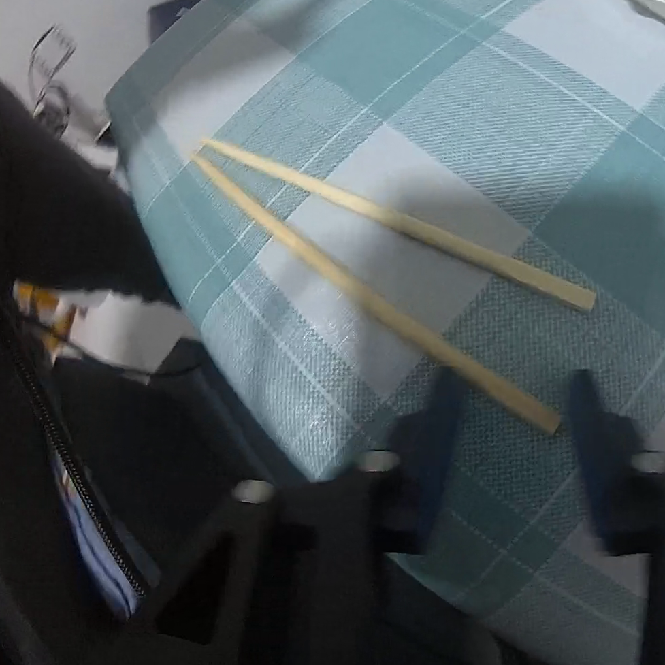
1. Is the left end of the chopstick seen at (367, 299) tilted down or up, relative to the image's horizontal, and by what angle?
up by 36 degrees
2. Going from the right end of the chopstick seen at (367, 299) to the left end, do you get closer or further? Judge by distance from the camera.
further
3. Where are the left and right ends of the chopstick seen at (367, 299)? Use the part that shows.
(192, 155) and (558, 425)
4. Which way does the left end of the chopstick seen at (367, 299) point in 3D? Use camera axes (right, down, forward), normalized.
[-0.74, -0.57, 0.37]
